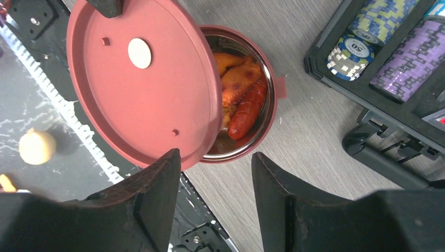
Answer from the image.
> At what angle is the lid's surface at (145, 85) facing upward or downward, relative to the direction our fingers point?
23° up
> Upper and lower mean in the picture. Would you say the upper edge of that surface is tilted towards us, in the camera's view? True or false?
true
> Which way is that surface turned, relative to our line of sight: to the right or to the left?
left
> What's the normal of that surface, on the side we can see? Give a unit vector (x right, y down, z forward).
(-0.43, 0.40, -0.81)
